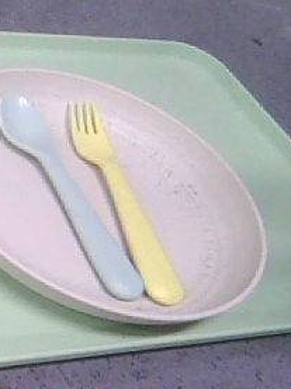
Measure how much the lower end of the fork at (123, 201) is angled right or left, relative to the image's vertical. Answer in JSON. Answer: {"direction": "right", "degrees": 26}
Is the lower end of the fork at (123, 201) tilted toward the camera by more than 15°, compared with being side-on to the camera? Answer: yes
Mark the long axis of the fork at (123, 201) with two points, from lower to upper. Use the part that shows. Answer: (174, 303) and (75, 101)
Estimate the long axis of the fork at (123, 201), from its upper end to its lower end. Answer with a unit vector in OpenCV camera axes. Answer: [0.35, 0.70, -0.62]
